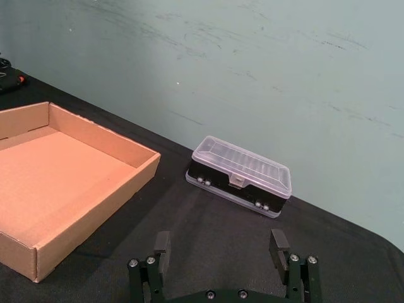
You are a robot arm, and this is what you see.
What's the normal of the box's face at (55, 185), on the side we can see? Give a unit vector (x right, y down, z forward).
[0.31, -0.85, -0.44]
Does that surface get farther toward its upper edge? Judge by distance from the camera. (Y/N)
Y
